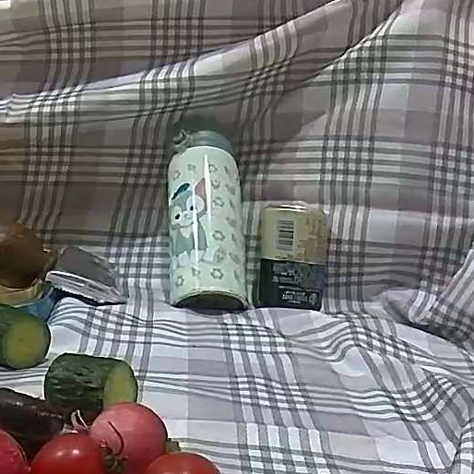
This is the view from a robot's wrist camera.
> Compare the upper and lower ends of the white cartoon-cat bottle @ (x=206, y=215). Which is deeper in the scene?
The upper end.
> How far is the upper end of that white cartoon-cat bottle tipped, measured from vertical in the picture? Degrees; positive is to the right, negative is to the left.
-4
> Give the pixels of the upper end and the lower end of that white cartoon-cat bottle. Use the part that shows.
(x=199, y=120) and (x=212, y=311)
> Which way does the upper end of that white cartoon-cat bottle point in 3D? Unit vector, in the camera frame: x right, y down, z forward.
[-0.05, -0.85, 0.53]
